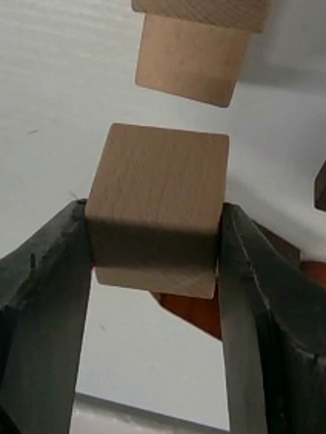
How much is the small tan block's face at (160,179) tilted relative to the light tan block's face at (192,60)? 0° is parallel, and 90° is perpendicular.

85 degrees

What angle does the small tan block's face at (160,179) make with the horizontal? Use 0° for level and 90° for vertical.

84 degrees

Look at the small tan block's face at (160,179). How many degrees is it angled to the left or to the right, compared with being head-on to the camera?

left by 1 degree

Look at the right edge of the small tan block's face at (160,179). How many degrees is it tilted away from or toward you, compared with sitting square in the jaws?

away by 1 degree

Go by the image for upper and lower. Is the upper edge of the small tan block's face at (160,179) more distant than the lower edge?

yes

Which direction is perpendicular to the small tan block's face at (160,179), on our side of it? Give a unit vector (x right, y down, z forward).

(-0.02, -0.60, -0.80)

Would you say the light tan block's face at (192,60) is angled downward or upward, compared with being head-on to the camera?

down

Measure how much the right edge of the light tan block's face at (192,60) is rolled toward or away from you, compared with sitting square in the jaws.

toward by 11 degrees

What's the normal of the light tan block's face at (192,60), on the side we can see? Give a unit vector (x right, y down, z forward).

(-0.22, 0.74, -0.64)

